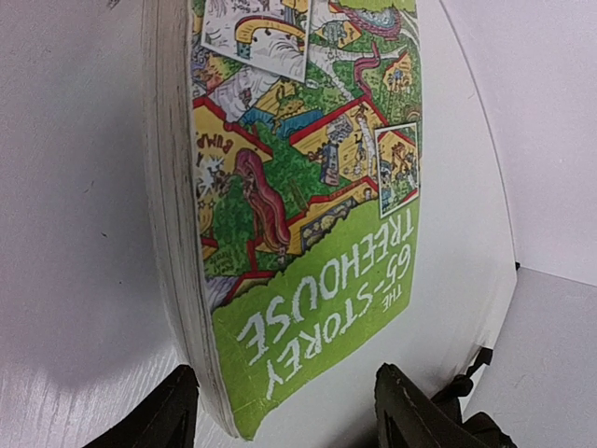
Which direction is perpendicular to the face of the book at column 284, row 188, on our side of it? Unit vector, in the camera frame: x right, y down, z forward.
(0.67, 0.15, -0.73)
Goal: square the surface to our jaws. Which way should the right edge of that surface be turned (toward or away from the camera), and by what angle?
turn it toward the camera by 41 degrees
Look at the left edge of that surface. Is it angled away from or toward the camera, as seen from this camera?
toward
